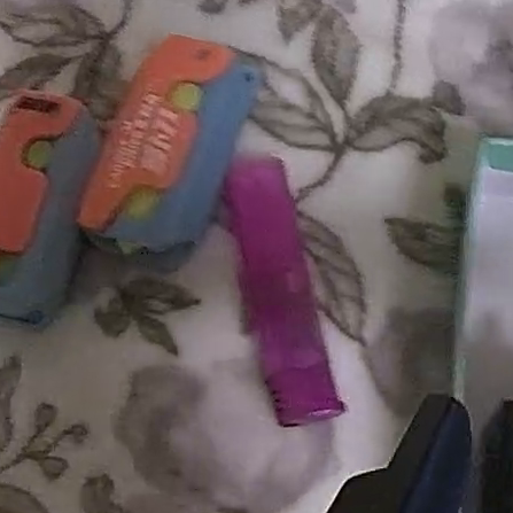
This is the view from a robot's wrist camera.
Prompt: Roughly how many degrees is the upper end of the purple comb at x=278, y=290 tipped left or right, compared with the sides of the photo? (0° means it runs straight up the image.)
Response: Left by 13 degrees.

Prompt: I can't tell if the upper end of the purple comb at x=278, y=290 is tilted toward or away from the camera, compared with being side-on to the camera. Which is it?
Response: Away from the camera.

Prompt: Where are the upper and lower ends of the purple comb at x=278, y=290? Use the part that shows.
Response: x=251, y=154 and x=313, y=424

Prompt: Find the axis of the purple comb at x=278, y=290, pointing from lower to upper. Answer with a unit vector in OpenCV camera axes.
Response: x=-0.19, y=-0.90, z=0.39

